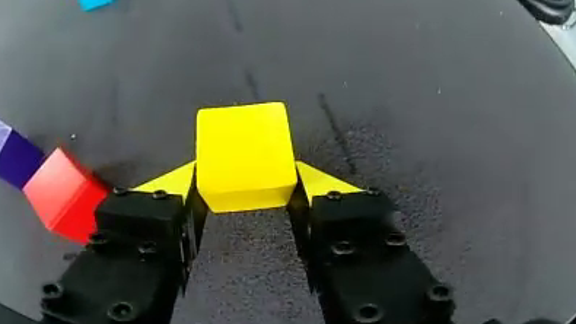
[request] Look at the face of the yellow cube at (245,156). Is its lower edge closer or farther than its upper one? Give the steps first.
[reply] Normal (right, down, forward): [0.10, -0.30, -0.95]
Result: Closer.
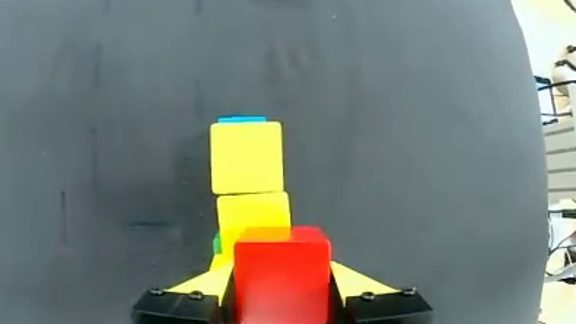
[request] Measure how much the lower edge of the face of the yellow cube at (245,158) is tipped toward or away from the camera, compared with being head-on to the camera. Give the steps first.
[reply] Normal (right, down, forward): [0.14, -0.09, -0.99]
Result: Toward by 6°.
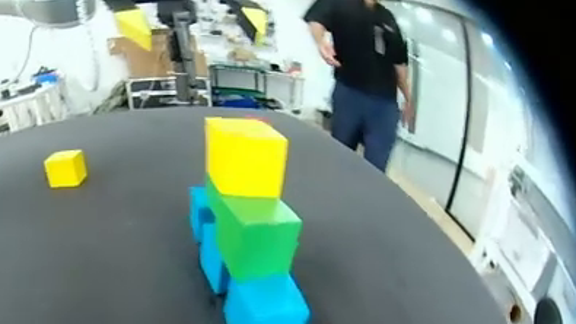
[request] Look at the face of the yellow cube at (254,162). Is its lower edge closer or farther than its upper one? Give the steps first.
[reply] Normal (right, down, forward): [0.37, 0.31, -0.88]
Result: Farther.
